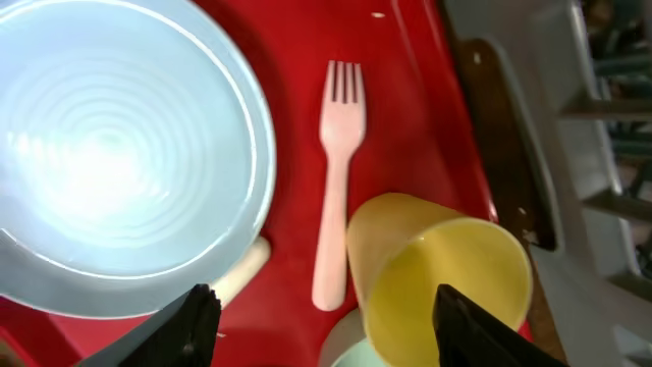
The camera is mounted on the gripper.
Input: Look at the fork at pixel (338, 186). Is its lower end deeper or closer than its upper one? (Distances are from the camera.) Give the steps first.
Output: Ends: lower (326, 310); upper (349, 62)
Axis, upper to lower (right, down, forward): x=-0.08, y=0.96, z=0.27
Result: deeper
